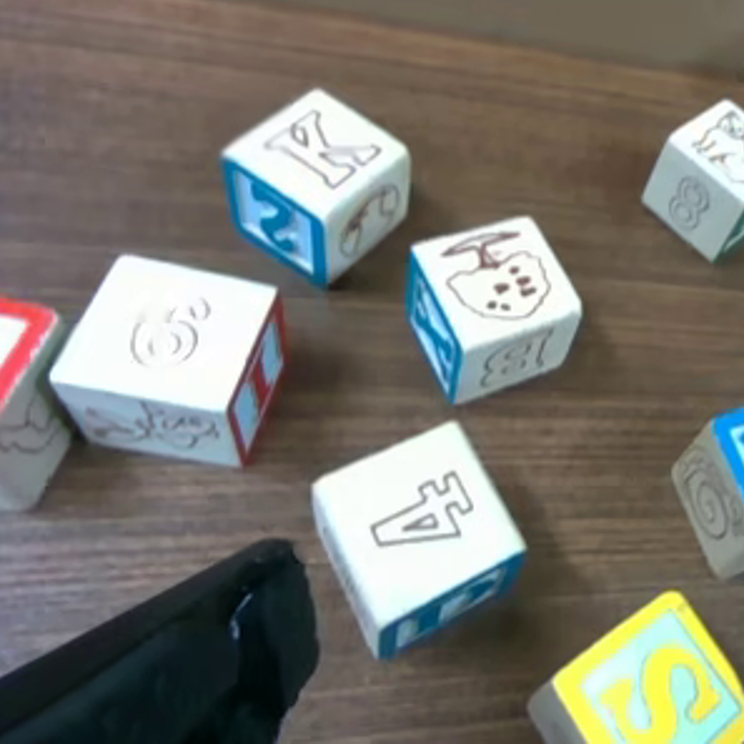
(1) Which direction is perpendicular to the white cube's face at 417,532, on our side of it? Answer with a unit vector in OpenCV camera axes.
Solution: x=-0.02, y=-0.46, z=-0.89
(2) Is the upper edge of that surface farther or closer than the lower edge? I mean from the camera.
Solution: Farther
